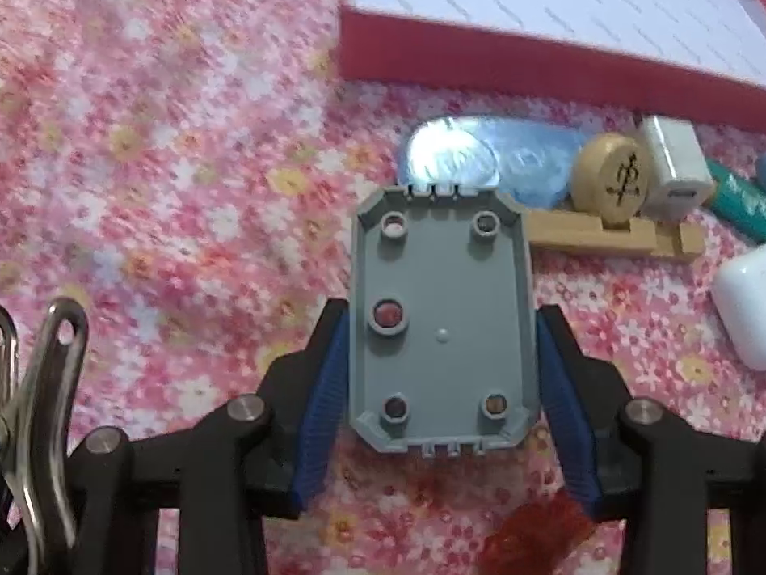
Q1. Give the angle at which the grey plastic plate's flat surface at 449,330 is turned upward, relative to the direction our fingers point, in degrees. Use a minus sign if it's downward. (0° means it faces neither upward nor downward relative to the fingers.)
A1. 42

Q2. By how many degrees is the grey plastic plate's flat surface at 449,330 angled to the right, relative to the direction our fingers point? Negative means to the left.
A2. 4

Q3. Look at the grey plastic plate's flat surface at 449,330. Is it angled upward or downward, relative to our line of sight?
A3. up

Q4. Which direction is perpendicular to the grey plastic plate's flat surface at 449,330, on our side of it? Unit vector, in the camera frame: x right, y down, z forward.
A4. x=-0.04, y=-0.26, z=-0.96

